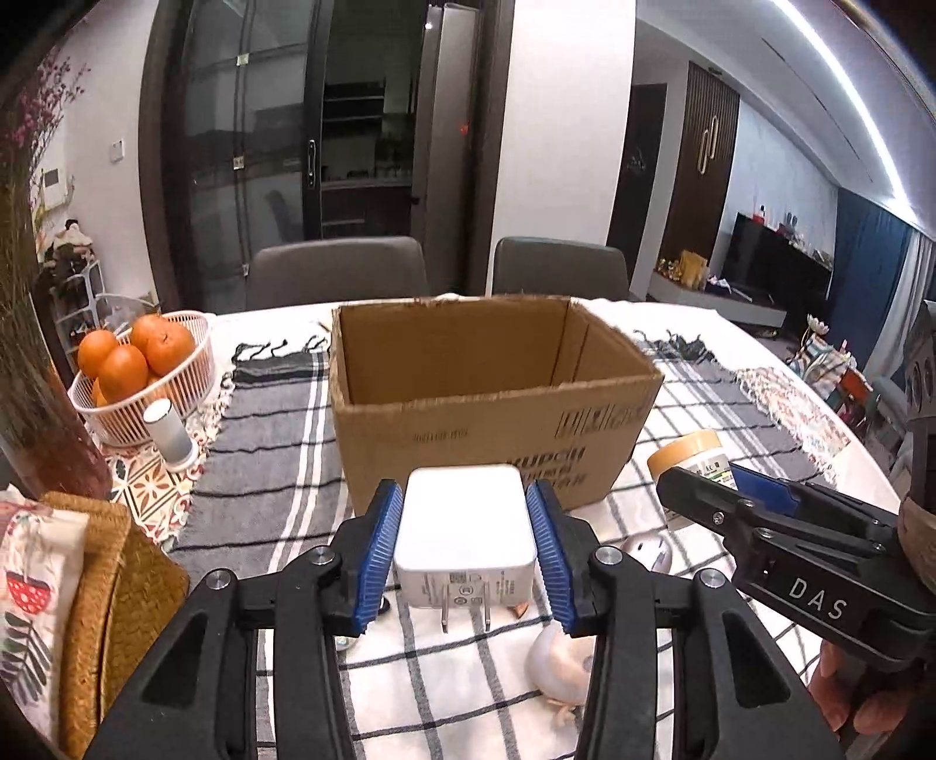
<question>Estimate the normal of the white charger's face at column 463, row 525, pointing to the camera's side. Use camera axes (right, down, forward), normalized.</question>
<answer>(-0.09, -0.78, -0.62)</answer>
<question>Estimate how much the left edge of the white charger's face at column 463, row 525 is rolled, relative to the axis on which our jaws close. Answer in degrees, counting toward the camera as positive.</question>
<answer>-7</answer>
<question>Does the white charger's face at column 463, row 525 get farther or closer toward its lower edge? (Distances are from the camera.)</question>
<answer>Closer.</answer>
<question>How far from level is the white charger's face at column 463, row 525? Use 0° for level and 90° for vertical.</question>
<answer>11 degrees.</answer>
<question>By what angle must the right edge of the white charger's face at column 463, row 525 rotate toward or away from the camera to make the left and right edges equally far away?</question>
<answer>Turn it away from the camera by 7 degrees.</answer>
